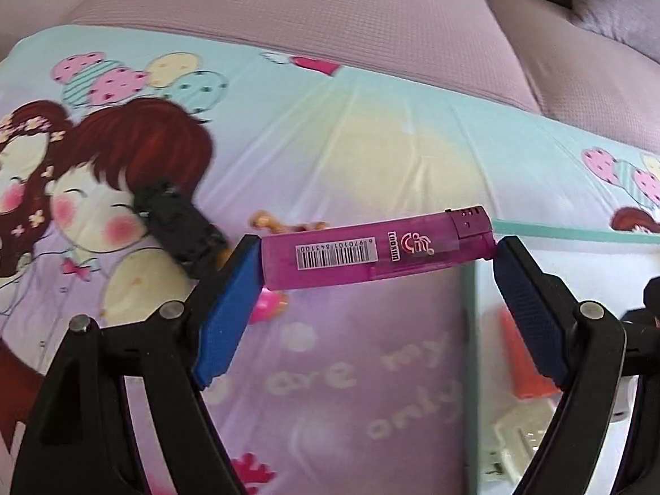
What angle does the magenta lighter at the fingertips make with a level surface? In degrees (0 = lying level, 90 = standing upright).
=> 12 degrees
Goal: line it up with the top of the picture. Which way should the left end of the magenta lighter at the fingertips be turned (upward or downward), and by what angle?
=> turn it upward by 9 degrees
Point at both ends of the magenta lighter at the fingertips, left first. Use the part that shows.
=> 262,266 and 493,231
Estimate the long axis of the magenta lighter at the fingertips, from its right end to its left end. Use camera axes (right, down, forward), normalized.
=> [-0.99, 0.13, 0.07]
